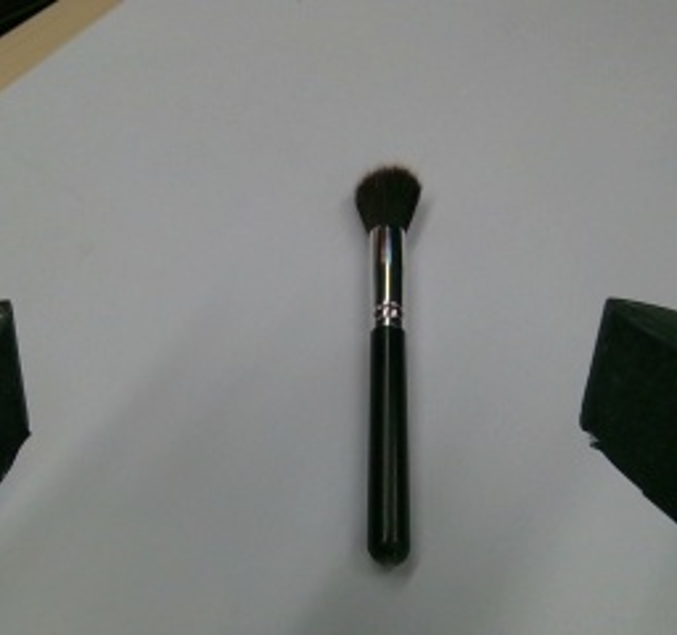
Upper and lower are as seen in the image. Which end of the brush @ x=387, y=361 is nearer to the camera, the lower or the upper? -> The lower end.
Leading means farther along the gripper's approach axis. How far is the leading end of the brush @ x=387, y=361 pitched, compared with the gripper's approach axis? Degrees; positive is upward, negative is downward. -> 39
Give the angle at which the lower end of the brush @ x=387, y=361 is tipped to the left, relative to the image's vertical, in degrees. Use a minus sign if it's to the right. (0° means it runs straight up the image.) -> 0
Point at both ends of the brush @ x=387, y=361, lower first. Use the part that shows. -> x=387, y=565 and x=386, y=167
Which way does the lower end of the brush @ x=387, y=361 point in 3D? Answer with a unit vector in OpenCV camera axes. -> (-0.04, 0.83, -0.55)
